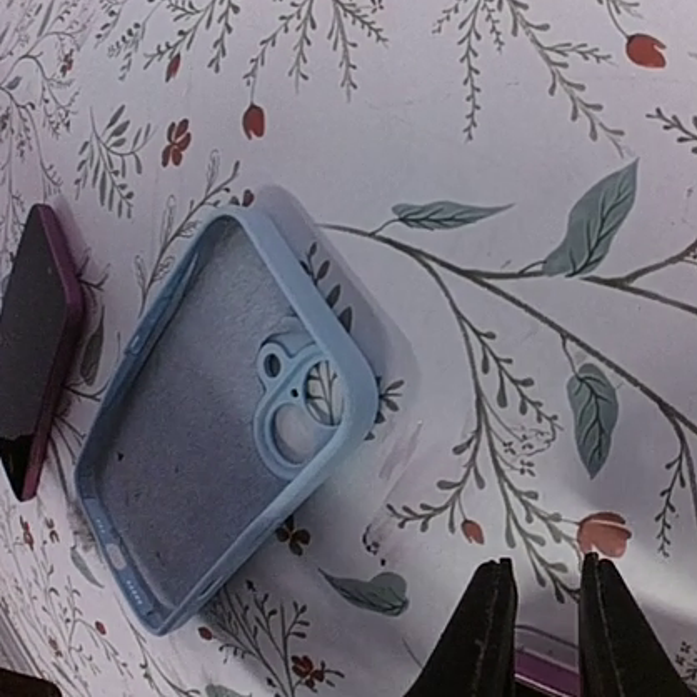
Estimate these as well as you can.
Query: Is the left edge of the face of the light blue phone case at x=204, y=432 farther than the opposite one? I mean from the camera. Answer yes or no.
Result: yes
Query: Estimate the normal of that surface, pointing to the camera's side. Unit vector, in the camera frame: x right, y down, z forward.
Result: (-0.60, 0.06, -0.80)
